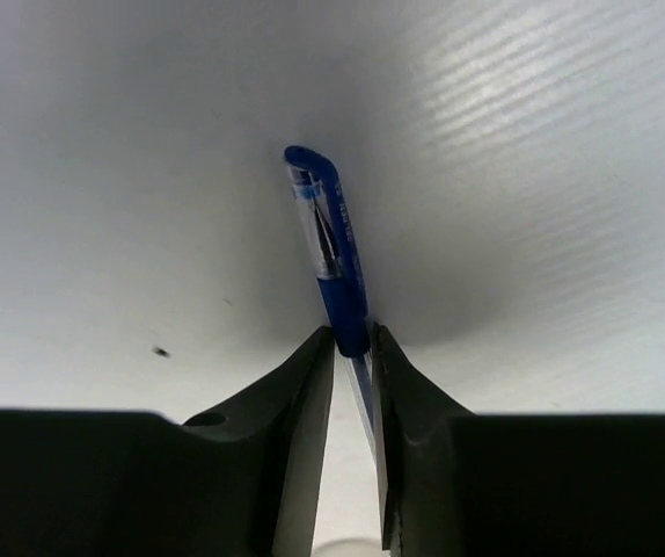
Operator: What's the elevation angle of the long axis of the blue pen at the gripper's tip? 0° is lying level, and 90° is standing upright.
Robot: 4°.
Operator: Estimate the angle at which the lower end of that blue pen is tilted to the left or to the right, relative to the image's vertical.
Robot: 13° right.
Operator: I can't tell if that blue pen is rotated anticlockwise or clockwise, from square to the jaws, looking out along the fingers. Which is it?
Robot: Anticlockwise.
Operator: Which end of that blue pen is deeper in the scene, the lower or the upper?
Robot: Lower.
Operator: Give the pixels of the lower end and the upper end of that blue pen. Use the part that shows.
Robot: (377, 448) and (306, 143)
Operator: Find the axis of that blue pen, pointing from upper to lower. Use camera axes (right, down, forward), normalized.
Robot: x=0.19, y=0.80, z=0.57
